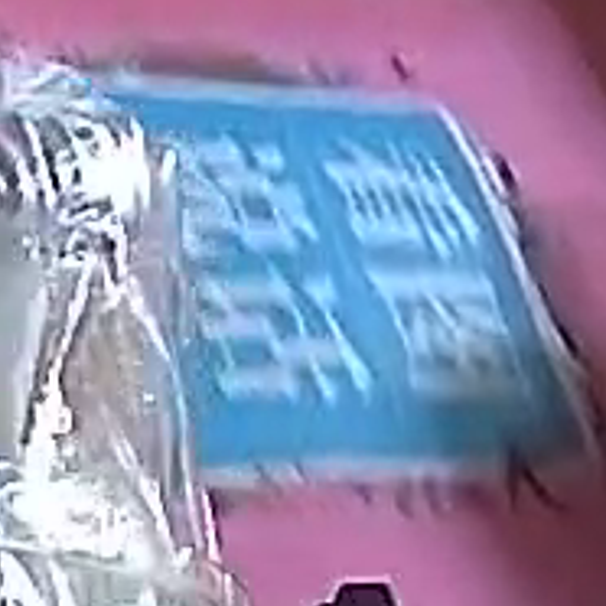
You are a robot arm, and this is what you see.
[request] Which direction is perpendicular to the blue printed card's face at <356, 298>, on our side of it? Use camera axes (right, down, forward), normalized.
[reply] [0.37, -0.63, -0.69]
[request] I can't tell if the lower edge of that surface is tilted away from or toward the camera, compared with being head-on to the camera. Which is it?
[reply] toward the camera
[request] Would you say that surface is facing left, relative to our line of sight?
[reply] no
